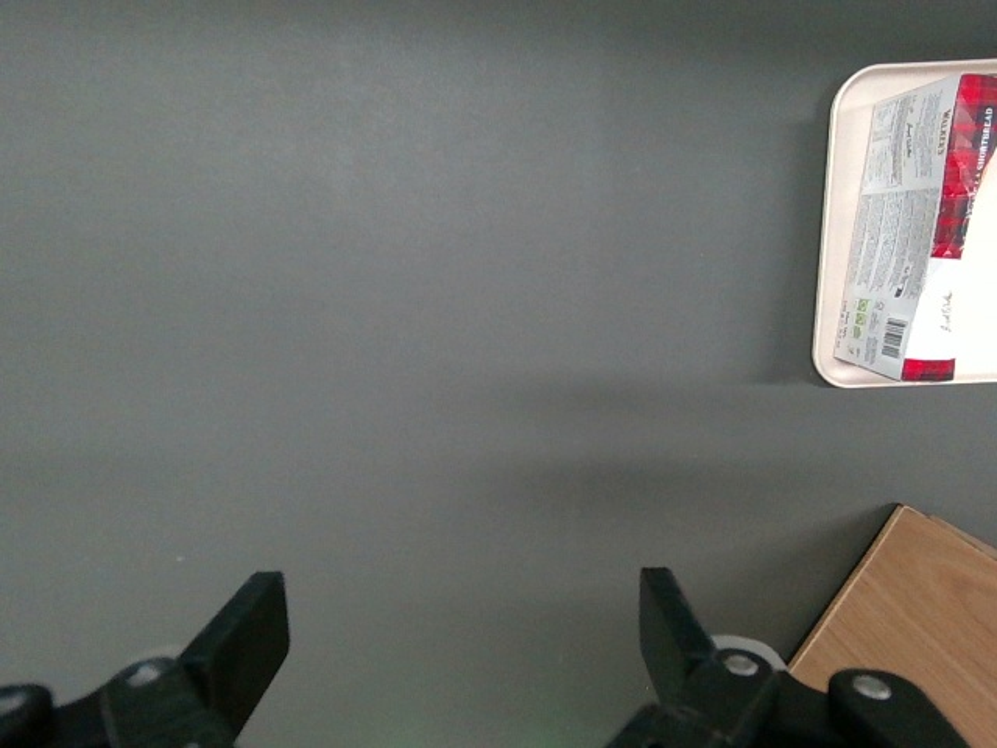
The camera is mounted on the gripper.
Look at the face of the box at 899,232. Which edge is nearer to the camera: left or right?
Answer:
the right edge
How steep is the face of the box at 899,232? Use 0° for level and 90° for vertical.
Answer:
89 degrees
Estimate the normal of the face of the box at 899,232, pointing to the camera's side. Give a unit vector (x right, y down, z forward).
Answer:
[-1.00, -0.04, 0.01]
